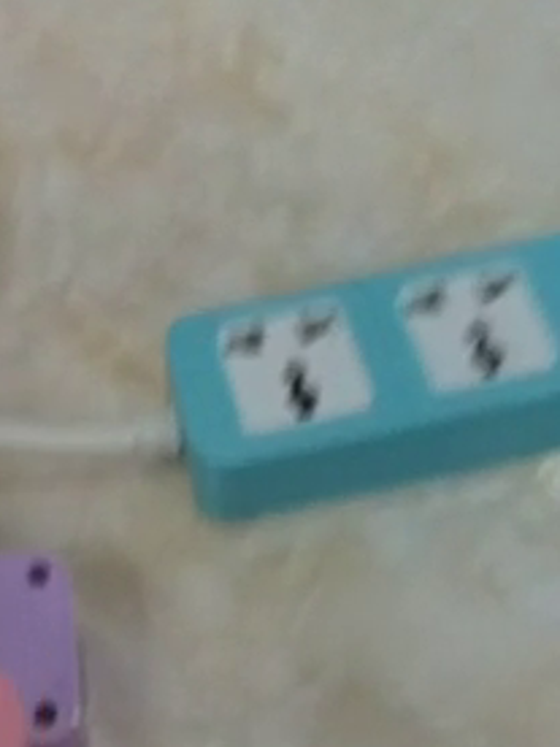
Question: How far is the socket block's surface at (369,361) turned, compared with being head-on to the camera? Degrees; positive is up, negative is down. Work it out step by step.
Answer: Normal (right, down, forward): x=0.02, y=-0.57, z=-0.82
Result: 35

